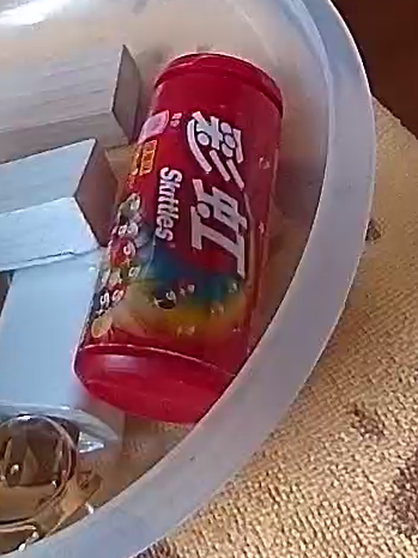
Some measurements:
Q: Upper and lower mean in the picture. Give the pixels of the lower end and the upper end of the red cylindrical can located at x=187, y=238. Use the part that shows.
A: x=149, y=419 and x=227, y=55
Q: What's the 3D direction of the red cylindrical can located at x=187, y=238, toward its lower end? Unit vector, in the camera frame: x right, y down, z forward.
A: x=-0.16, y=0.85, z=-0.51
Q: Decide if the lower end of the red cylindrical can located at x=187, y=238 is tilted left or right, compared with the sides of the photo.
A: Left.
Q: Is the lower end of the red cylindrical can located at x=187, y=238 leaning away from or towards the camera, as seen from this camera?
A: Towards.
